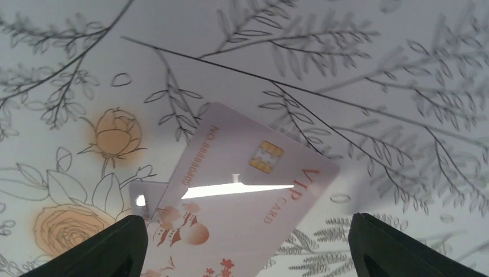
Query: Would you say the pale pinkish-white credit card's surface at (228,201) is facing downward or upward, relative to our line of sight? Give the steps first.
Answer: Normal (right, down, forward): x=-0.01, y=0.38, z=-0.93
Result: downward
